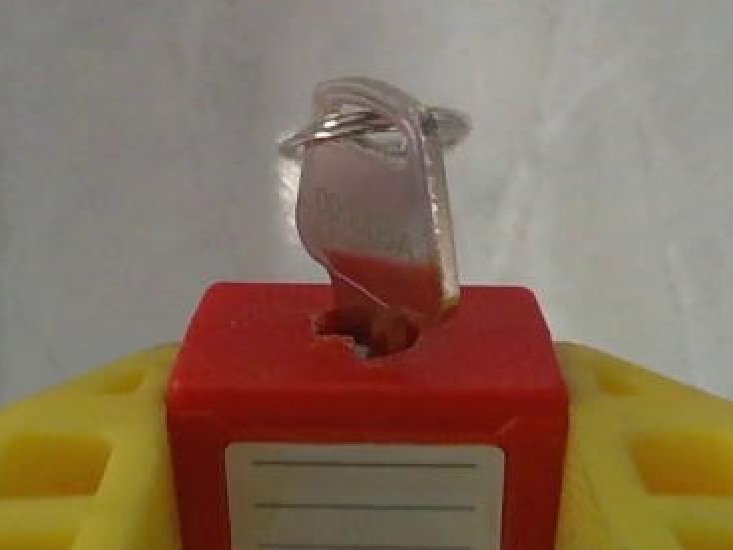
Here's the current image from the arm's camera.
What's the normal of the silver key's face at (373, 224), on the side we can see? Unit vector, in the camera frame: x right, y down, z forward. x=-0.65, y=0.11, z=-0.75
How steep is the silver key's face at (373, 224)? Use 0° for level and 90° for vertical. 21 degrees
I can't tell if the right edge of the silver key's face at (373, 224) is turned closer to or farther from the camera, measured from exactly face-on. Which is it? closer
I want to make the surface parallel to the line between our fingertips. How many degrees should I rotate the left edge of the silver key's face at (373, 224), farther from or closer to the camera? turn it closer to the camera by 41 degrees
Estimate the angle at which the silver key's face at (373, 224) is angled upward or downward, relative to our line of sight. down by 4 degrees
